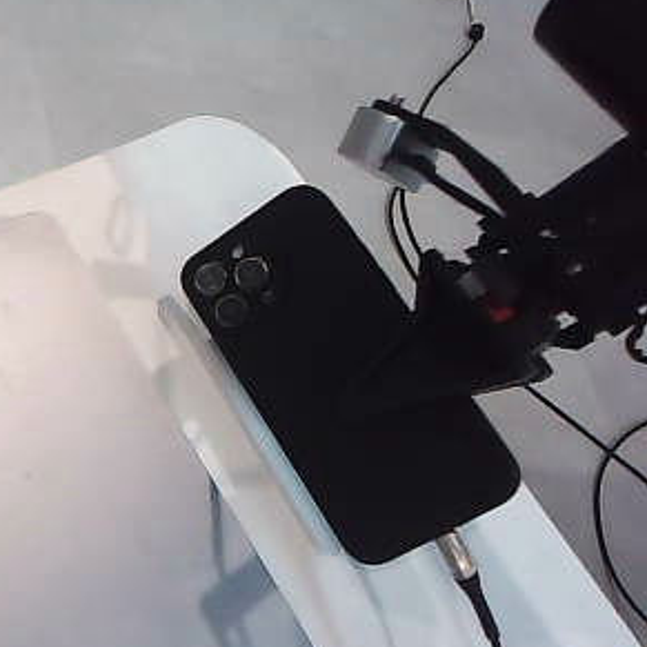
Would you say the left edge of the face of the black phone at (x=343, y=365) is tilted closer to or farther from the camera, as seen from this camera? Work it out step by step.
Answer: Normal (right, down, forward): [-0.34, 0.01, -0.94]
Result: farther from the camera
